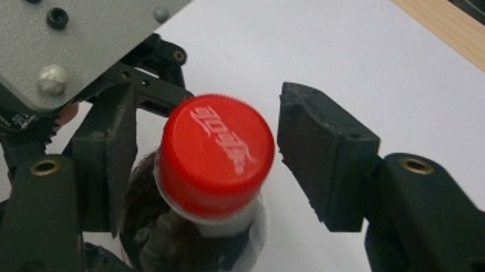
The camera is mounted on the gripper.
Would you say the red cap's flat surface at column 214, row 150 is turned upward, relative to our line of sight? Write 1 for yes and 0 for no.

1

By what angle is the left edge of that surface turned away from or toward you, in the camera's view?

Toward me by 12°

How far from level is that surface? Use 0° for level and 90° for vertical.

5°

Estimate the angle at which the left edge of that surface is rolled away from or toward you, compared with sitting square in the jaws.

Toward me by 5°

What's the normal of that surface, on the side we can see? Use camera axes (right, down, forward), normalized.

x=0.26, y=-0.46, z=-0.85

